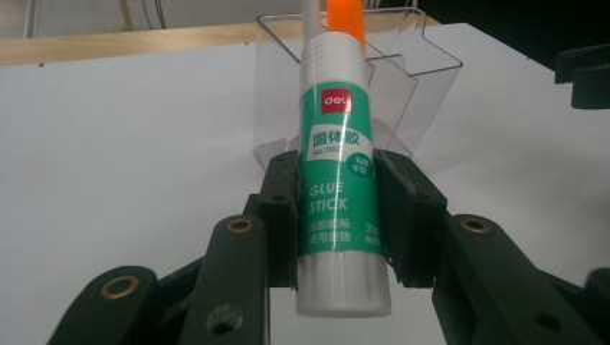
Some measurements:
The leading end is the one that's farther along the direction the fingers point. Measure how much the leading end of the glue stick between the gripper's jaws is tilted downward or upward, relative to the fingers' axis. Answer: 46 degrees upward
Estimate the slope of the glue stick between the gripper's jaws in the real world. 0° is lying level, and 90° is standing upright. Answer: 17 degrees
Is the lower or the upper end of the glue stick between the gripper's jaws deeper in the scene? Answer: the upper end
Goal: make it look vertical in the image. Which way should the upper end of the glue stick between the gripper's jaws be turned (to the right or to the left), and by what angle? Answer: turn it 2 degrees to the right
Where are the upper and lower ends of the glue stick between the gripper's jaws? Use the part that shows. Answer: x=334, y=32 and x=342, y=317
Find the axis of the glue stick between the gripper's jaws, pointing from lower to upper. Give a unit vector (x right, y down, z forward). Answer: x=0.02, y=-0.90, z=0.45
